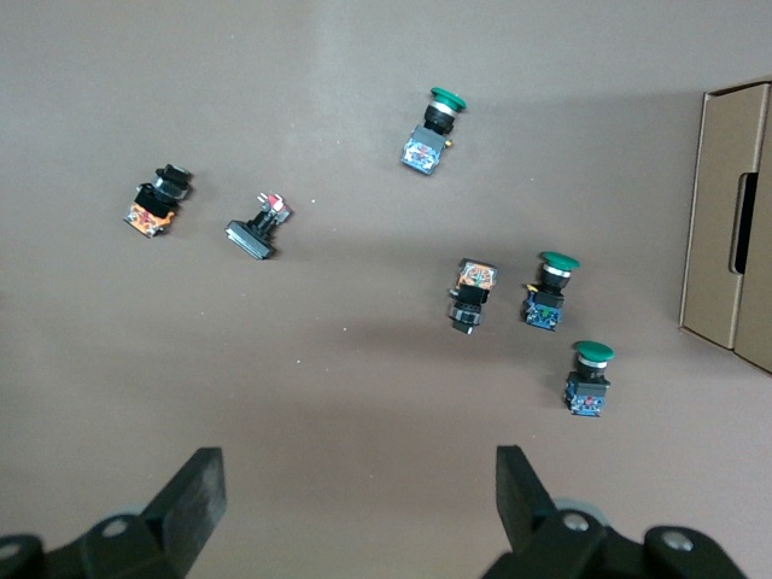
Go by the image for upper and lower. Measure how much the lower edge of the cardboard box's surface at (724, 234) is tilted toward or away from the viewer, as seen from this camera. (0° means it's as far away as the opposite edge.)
0 degrees
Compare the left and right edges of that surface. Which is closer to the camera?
The right edge
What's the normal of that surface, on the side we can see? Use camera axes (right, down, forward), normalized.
x=-1.00, y=0.03, z=0.06
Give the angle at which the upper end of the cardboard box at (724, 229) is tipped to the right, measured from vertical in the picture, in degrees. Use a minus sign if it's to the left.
5
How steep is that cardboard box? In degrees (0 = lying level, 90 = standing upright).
4 degrees
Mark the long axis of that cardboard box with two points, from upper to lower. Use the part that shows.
(736, 83) and (713, 364)
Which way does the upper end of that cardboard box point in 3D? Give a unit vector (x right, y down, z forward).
x=-0.03, y=-0.99, z=-0.15
